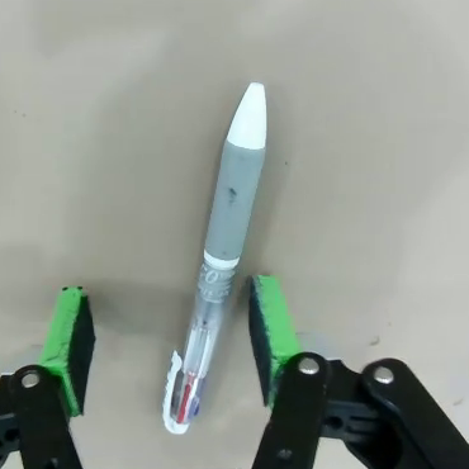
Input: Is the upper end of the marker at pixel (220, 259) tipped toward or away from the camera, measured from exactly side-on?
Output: Toward.
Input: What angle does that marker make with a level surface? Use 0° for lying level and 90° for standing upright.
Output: 1°.
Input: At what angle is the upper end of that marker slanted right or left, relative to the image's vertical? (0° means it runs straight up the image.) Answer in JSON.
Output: {"direction": "right", "degrees": 14}
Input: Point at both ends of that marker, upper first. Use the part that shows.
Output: (259, 83) and (175, 433)
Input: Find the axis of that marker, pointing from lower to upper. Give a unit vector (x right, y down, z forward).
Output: x=0.20, y=-0.84, z=-0.51
